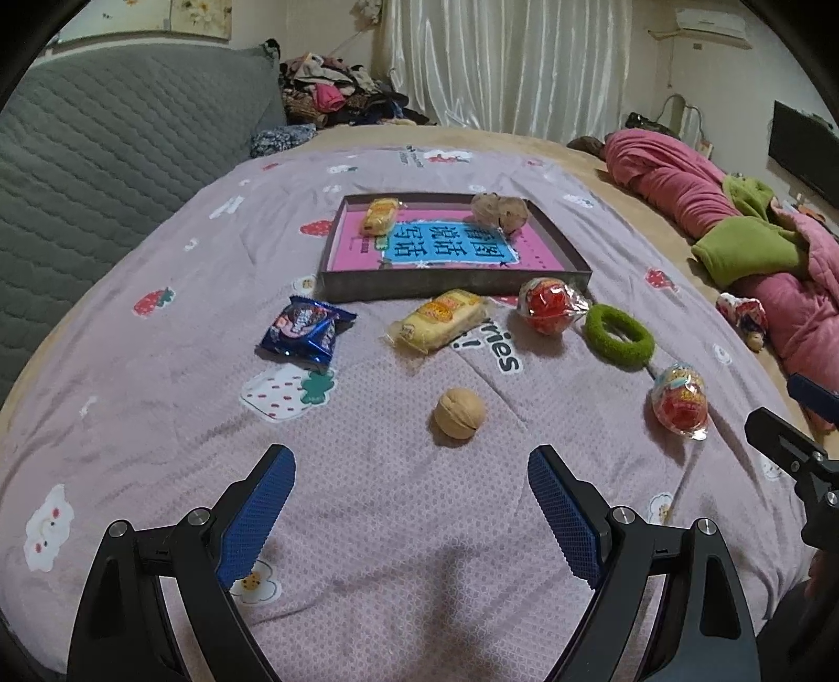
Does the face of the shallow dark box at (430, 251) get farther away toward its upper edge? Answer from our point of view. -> yes
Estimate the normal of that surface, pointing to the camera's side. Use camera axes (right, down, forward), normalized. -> [0.03, -0.71, -0.70]
